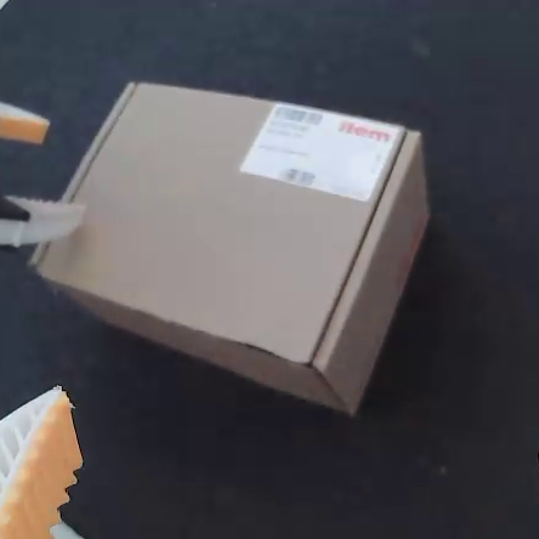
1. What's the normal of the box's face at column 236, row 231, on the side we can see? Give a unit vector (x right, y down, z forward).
x=-0.28, y=-0.41, z=-0.87
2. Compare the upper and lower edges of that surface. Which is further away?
The upper edge
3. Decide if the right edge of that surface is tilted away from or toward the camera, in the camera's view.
Toward the camera
